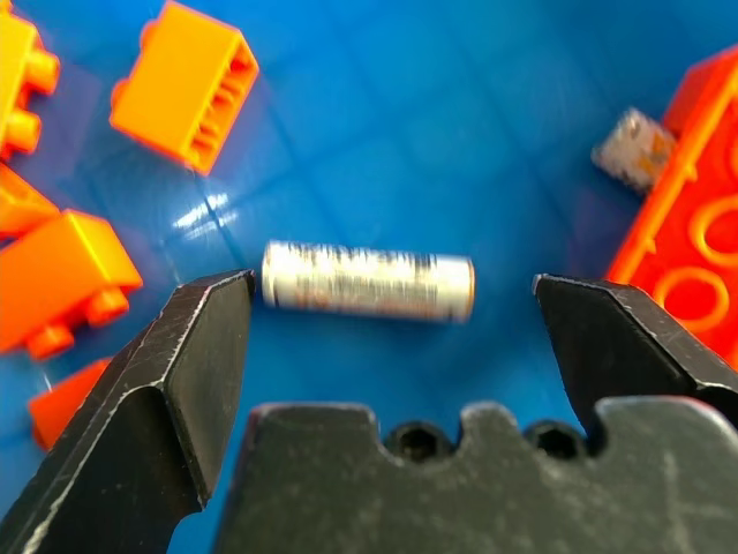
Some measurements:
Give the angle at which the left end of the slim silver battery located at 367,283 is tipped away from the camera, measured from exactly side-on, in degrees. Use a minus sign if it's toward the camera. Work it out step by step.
Ends: left 260,272; right 475,294
Axis, right to left (right, down, forward): [-0.99, -0.10, 0.05]
Result: 3
